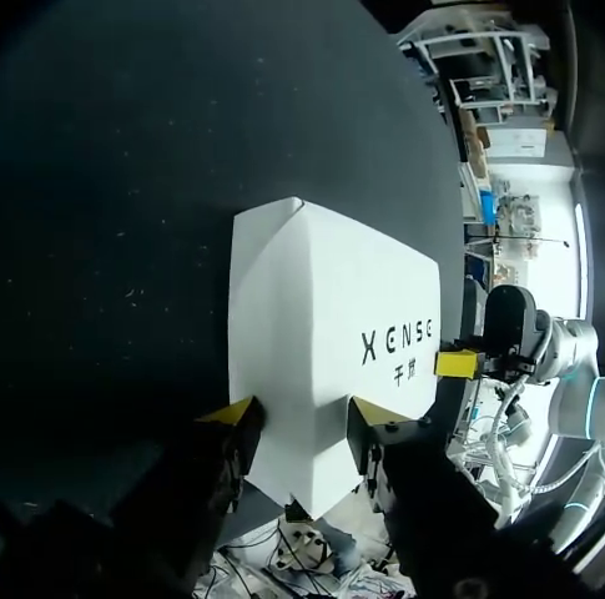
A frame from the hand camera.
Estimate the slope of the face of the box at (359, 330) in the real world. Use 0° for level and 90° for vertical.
4 degrees
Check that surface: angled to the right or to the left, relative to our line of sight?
to the right
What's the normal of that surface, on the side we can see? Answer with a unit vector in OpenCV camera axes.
[0.71, -0.01, -0.70]
